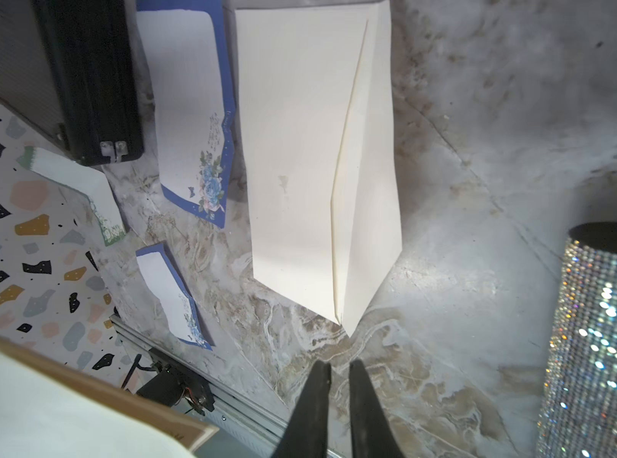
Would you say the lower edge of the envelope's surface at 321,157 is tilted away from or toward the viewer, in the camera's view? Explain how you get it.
Normal (right, down, forward): x=-0.58, y=0.35, z=-0.74
Result: away from the viewer

